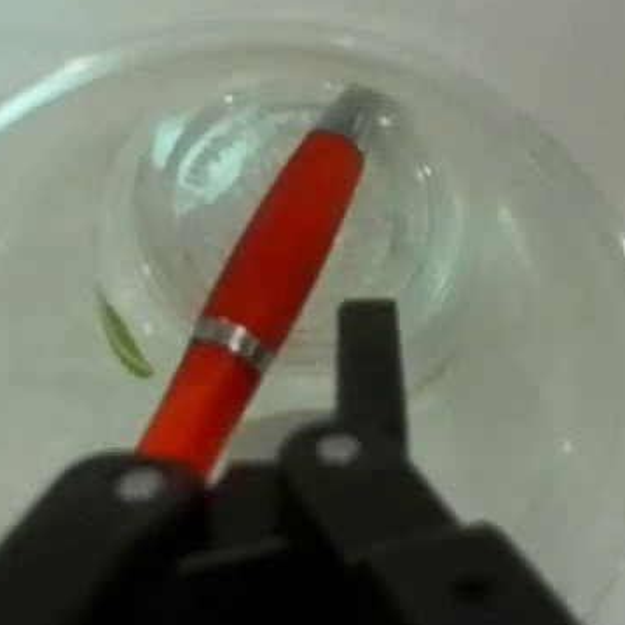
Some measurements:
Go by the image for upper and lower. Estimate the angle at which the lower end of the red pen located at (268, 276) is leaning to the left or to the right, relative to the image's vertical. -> 26° to the left
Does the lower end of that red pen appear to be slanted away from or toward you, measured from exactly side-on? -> toward me
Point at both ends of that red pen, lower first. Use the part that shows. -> (174, 469) and (360, 86)
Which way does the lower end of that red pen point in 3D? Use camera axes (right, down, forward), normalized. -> x=-0.37, y=0.81, z=-0.46
